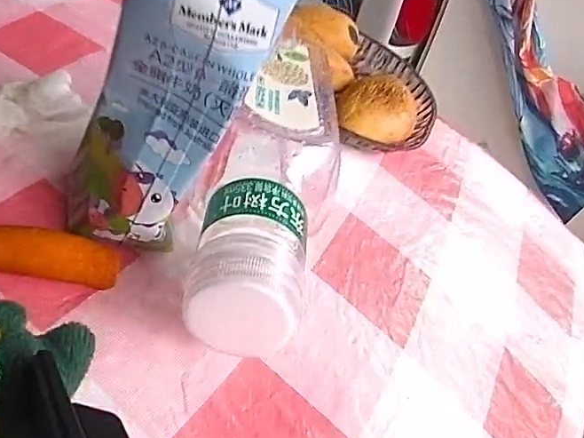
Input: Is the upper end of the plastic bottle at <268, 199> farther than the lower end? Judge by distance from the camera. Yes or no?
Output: yes
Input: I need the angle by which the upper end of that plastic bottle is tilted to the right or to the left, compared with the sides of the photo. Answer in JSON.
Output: {"direction": "right", "degrees": 14}
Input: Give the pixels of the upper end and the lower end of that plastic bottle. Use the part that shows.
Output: <298, 43> and <222, 351>
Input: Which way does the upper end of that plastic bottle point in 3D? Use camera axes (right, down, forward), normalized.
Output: (0.18, -0.75, 0.64)
